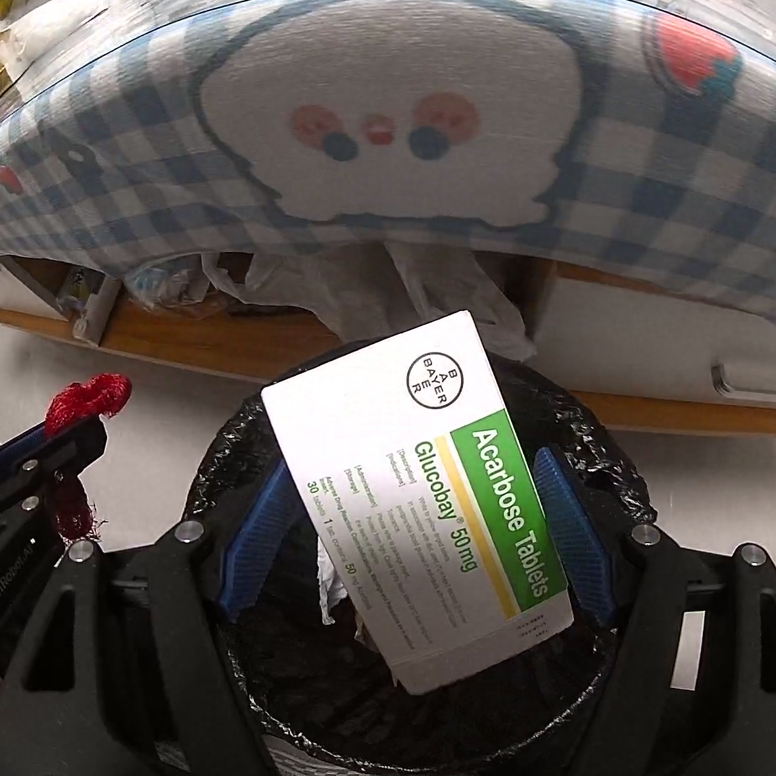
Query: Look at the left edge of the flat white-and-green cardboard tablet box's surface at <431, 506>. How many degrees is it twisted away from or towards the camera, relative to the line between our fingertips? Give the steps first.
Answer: Normal (right, down, forward): x=0.03, y=-0.09, z=-1.00
Line between the fingertips: x=1.00, y=0.01, z=-0.08
Result: 7 degrees towards
